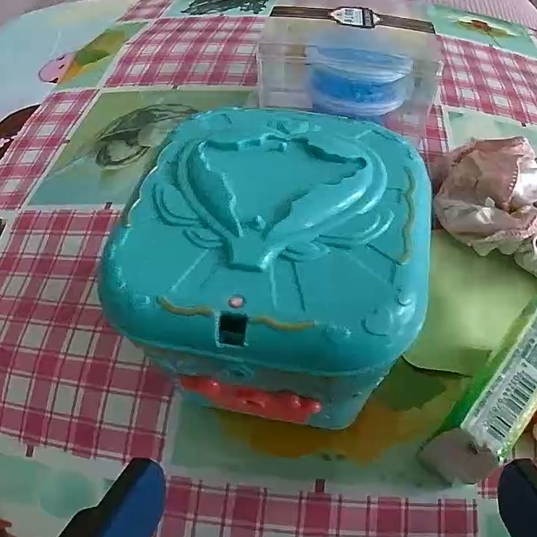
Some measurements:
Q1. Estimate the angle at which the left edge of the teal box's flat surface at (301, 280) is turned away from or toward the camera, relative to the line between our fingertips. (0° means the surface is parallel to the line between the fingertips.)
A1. Toward by 3°.

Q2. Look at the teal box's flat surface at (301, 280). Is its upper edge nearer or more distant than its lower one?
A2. More distant.

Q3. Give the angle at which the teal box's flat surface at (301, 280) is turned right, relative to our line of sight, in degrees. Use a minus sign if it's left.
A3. 0

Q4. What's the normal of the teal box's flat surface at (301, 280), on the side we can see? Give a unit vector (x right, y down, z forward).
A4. x=-0.06, y=-0.49, z=-0.87

